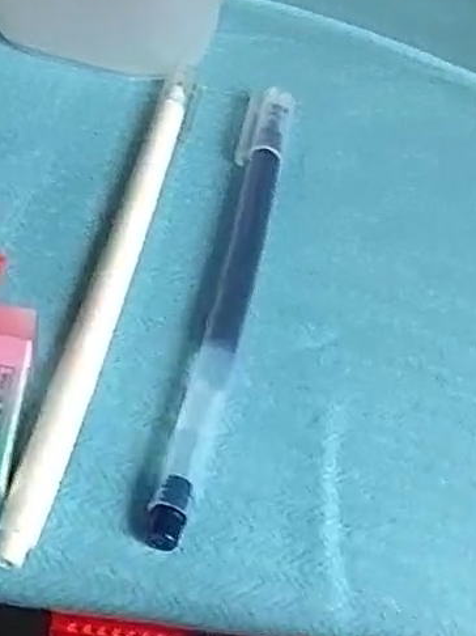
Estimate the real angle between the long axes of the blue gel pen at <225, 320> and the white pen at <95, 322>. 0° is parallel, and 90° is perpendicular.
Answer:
1 degree
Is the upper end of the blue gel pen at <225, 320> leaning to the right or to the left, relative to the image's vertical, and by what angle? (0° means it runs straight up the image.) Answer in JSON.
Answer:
{"direction": "right", "degrees": 14}
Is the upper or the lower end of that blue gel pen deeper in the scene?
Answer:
upper
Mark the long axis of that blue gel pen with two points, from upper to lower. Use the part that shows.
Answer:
<273, 88> and <158, 550>
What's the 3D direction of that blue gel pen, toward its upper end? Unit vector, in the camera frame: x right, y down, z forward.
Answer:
[0.19, -0.72, 0.67]
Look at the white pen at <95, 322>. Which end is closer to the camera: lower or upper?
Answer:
lower
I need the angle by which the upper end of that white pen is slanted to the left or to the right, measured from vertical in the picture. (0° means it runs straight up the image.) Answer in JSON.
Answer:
{"direction": "right", "degrees": 20}
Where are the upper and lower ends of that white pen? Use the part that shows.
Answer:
<179, 77> and <1, 566>
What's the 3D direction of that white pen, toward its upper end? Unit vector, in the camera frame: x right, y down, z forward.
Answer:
[0.18, -0.71, 0.68]
